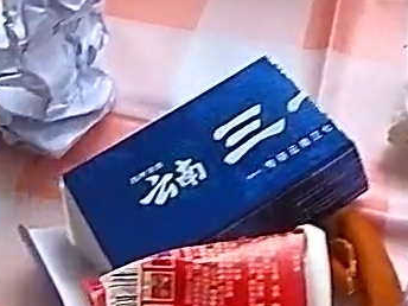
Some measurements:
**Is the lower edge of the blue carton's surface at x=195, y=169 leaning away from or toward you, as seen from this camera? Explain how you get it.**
Normal (right, down, forward): [-0.15, -0.44, -0.88]
Result: toward

